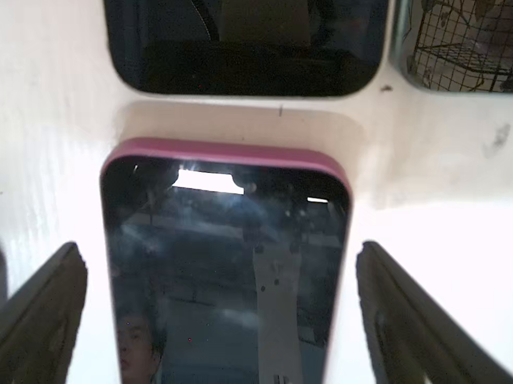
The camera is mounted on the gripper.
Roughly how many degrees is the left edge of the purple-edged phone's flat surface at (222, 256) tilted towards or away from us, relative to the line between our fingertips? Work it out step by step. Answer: Normal (right, down, forward): (0.00, 0.61, -0.79)
Line between the fingertips: (0.99, -0.02, 0.10)
Result: Away by 6 degrees.
